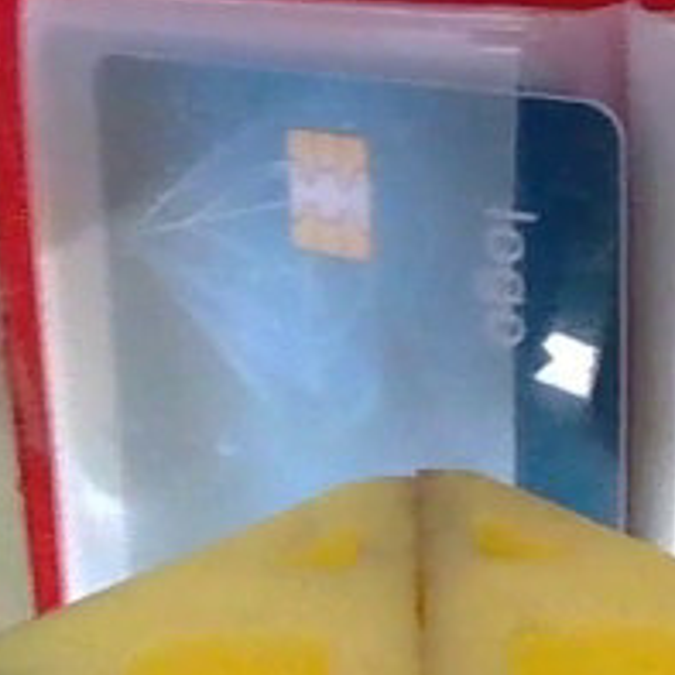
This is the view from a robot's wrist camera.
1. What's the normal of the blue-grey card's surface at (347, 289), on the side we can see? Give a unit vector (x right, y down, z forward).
[-0.59, 0.34, -0.74]
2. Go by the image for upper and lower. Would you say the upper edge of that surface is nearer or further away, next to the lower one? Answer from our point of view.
nearer
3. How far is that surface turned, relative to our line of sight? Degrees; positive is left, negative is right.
38
